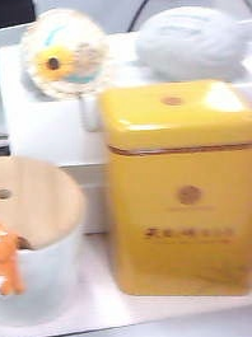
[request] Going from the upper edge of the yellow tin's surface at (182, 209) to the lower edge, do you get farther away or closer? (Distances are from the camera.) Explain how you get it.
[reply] Normal (right, down, forward): (0.13, 0.53, -0.84)
Result: farther away
